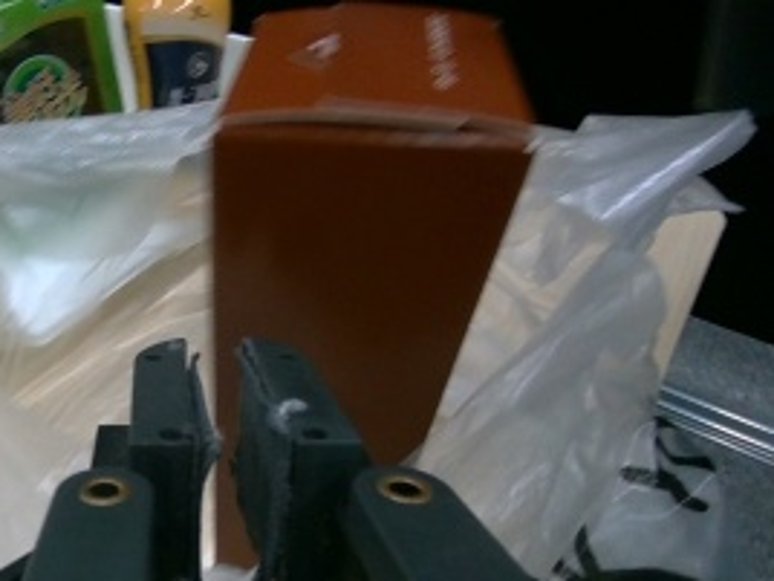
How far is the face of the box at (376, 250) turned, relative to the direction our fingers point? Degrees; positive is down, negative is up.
25

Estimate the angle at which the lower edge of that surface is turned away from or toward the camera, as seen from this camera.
away by 31°

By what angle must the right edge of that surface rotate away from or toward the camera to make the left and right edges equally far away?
turn it away from the camera by 5°

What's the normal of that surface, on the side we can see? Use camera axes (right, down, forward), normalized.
[-0.06, 0.57, -0.82]

